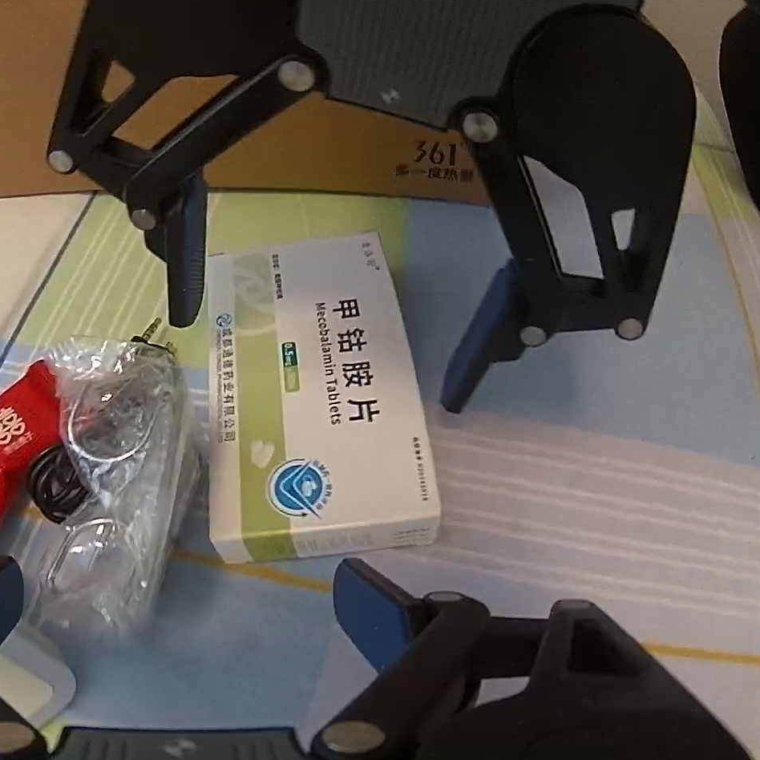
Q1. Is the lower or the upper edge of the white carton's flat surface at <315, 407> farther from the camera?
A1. upper

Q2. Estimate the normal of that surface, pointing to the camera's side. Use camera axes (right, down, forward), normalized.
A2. x=0.02, y=-0.55, z=-0.84

